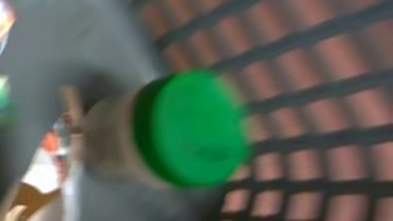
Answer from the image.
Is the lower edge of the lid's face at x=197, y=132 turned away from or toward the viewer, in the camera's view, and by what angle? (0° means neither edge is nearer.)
8 degrees toward.
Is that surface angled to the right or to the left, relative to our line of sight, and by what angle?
41 degrees right.
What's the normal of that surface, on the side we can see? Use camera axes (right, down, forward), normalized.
(0.65, -0.15, -0.75)
